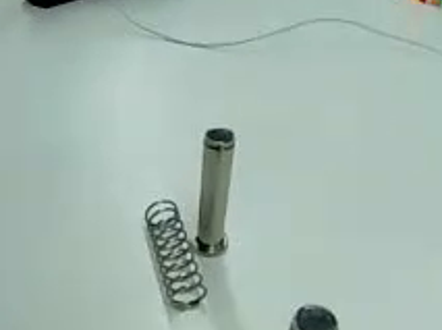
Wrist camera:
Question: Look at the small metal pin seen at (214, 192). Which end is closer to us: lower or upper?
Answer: Upper.

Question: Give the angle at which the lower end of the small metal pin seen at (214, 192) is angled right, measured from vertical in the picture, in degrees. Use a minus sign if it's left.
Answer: -4

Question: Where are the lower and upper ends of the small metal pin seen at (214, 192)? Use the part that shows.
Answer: (210, 256) and (219, 129)

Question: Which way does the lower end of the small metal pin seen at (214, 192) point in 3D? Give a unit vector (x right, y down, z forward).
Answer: x=-0.06, y=0.79, z=0.62

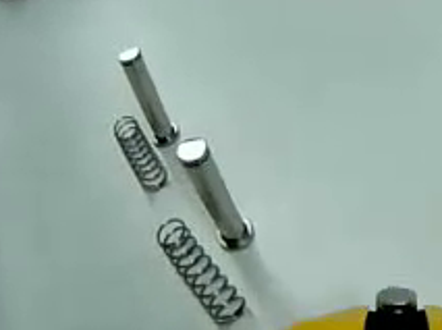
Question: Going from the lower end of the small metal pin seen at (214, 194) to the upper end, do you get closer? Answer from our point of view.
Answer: Yes.

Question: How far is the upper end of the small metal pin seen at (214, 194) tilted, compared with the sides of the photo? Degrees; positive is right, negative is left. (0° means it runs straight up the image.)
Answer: -28

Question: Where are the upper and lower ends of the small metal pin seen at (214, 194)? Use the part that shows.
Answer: (187, 140) and (243, 247)

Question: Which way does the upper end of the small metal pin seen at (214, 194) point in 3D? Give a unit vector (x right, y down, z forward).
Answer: x=-0.28, y=-0.62, z=-0.73

